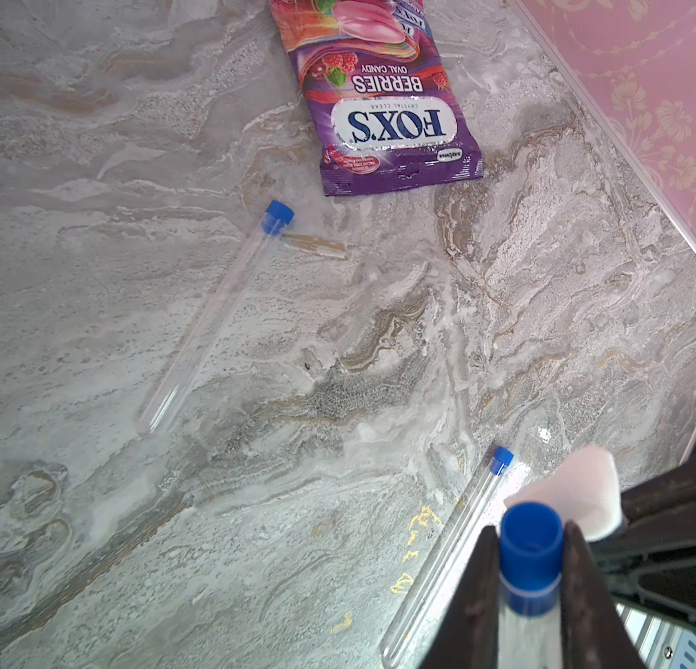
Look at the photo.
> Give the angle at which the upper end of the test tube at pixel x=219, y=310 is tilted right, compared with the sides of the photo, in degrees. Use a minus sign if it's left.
31
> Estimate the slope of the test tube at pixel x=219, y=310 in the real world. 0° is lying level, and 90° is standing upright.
1°
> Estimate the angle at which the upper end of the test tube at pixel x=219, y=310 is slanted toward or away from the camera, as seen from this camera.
4° away from the camera
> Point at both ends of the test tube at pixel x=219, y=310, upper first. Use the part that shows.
x=283, y=203 and x=143, y=435
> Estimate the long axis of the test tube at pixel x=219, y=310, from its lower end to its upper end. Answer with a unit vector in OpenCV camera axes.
[0.42, -0.90, 0.12]
